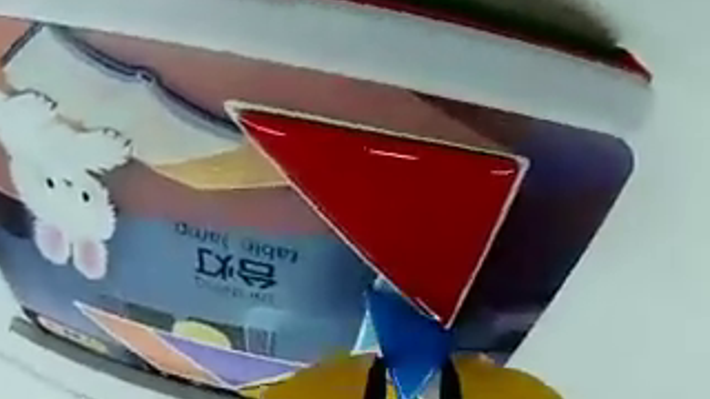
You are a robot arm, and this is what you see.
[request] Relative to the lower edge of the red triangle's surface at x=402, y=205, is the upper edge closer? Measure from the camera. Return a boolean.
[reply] true
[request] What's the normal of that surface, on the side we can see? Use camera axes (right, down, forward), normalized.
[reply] x=-0.09, y=0.64, z=-0.76
